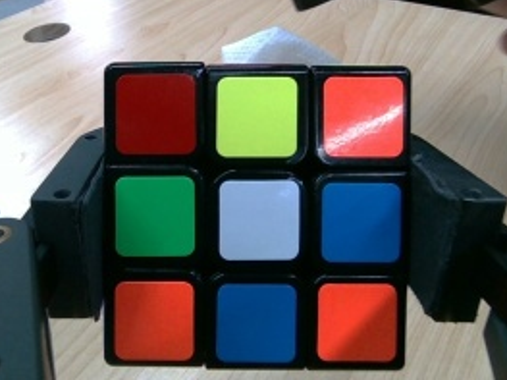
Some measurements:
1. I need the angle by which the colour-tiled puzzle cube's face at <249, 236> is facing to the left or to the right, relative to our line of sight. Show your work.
Normal (right, down, forward): x=0.10, y=0.12, z=-0.99
Result: 5 degrees right
